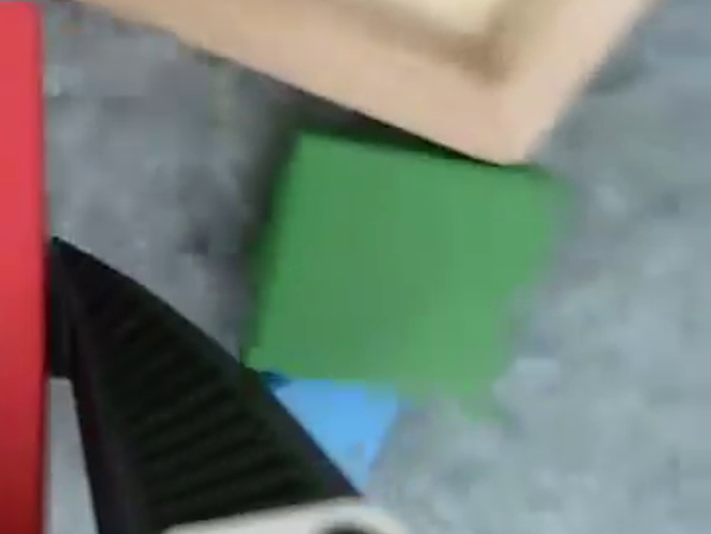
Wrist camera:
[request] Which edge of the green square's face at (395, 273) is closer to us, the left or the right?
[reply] the left edge
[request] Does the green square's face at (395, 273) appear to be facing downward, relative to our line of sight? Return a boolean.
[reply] true
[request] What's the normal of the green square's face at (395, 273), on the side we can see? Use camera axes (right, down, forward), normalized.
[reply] x=0.28, y=0.46, z=-0.84
